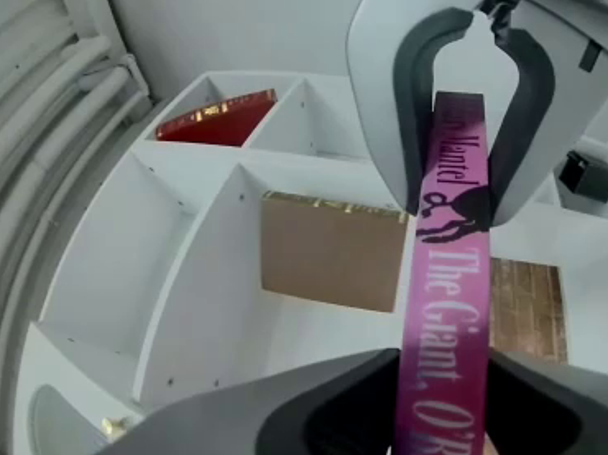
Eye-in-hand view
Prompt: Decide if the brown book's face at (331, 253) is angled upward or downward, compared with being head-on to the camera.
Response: down

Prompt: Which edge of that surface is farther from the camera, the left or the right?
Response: left

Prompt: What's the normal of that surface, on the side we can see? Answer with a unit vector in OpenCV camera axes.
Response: x=-0.39, y=0.23, z=-0.89

